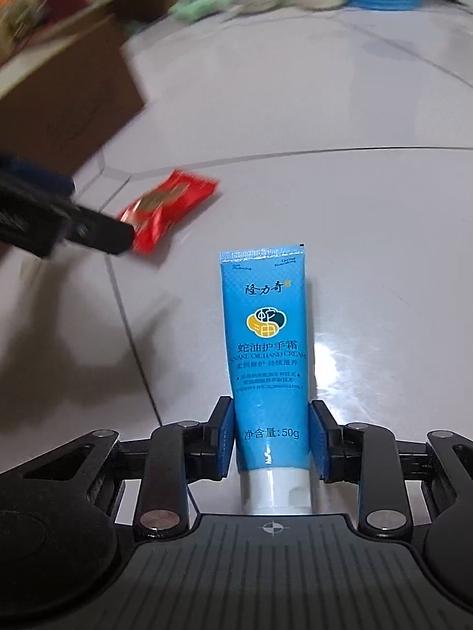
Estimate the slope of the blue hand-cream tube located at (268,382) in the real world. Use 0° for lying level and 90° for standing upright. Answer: 20°
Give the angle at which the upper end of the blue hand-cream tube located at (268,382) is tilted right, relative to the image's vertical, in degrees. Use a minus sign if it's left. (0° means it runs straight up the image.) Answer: -4
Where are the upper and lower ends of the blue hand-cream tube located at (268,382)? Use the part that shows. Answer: (260,247) and (277,515)
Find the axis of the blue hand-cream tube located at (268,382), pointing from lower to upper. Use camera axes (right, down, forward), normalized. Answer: [-0.05, -0.99, 0.15]
